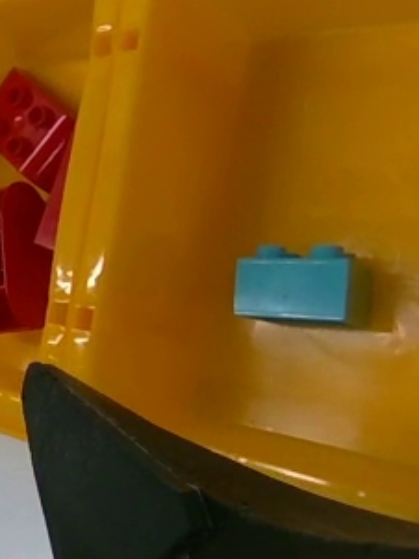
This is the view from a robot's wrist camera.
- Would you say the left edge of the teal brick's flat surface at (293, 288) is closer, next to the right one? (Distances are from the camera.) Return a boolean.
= false
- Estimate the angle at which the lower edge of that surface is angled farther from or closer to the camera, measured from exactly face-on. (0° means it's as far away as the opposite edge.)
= closer to the camera by 8°
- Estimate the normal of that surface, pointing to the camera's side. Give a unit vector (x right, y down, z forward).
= [-0.28, -0.14, -0.95]
